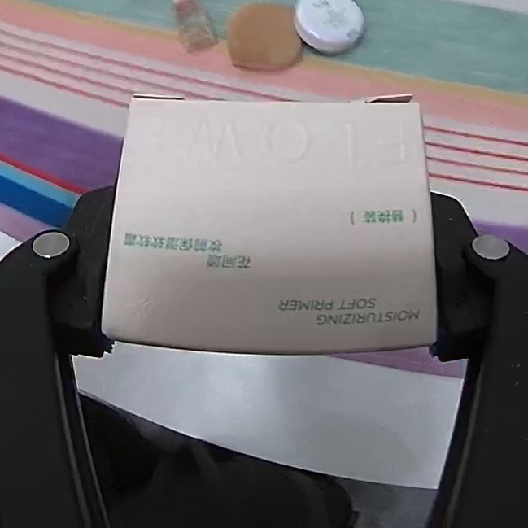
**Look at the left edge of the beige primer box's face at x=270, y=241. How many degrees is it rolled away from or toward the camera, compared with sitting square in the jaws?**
3° away

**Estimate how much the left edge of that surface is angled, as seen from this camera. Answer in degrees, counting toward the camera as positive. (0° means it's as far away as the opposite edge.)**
-2

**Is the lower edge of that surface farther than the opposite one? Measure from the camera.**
no

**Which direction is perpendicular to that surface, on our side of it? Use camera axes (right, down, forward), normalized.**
(-0.04, -0.10, -0.99)

